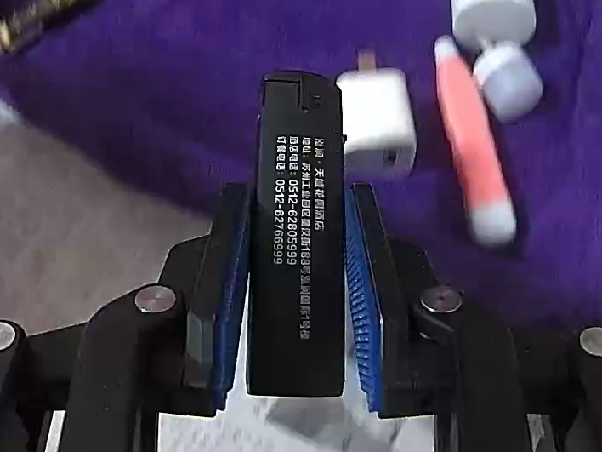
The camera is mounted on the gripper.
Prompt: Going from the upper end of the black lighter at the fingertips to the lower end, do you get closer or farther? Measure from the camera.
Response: closer

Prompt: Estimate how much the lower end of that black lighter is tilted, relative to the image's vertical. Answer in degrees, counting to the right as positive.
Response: -1

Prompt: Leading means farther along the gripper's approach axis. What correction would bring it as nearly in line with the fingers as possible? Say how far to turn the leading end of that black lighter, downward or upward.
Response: turn it down by 43 degrees

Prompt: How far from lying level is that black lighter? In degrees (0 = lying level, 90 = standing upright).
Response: 4 degrees

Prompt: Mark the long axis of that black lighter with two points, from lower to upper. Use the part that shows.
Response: x=295, y=397 and x=302, y=71

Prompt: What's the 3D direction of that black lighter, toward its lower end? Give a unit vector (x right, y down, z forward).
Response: [-0.02, 0.97, -0.26]

